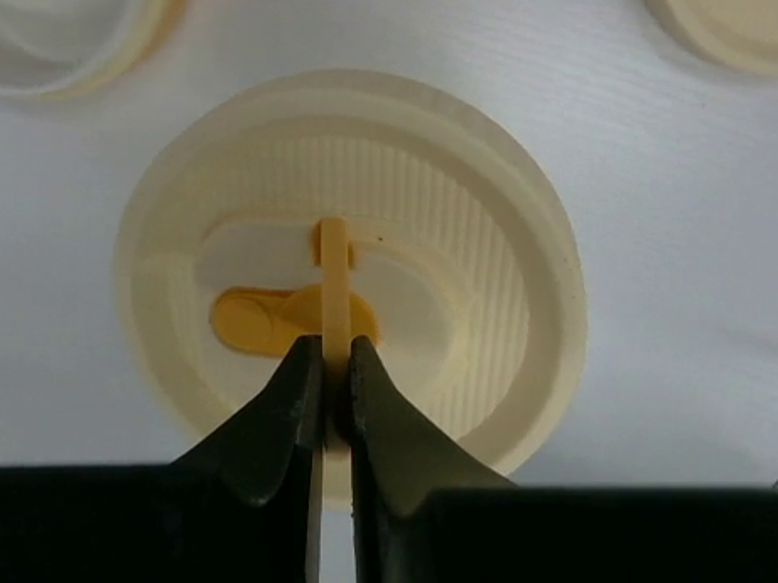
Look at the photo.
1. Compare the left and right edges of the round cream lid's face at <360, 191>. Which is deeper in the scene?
The left edge
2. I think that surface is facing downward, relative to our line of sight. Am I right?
Yes
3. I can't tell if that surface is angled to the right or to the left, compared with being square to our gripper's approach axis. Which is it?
To the left
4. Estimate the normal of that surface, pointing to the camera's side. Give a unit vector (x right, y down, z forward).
(-0.13, 0.48, -0.87)
